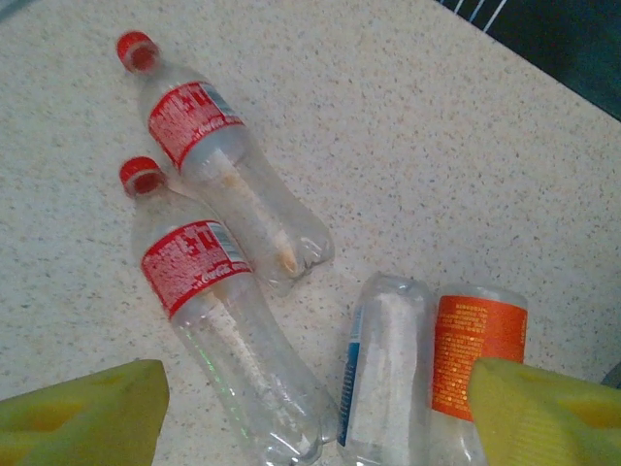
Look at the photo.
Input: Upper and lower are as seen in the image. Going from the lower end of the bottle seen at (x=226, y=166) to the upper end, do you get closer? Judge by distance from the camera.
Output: No
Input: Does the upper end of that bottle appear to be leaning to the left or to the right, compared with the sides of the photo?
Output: To the left
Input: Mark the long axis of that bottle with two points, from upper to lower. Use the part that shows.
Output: (x=127, y=32) and (x=308, y=276)
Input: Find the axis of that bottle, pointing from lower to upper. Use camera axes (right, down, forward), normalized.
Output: x=-0.60, y=-0.78, z=0.17
